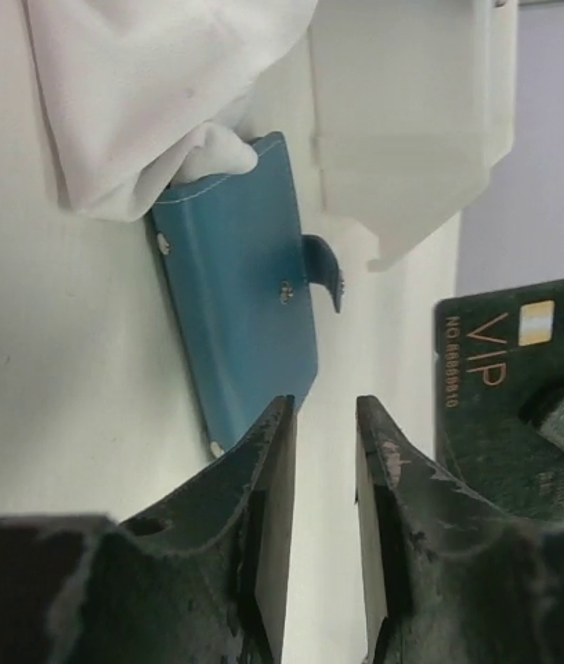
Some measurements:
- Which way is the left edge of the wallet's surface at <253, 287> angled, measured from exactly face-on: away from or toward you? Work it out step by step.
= Normal (right, down, forward): x=0.90, y=0.08, z=-0.43
Result: toward
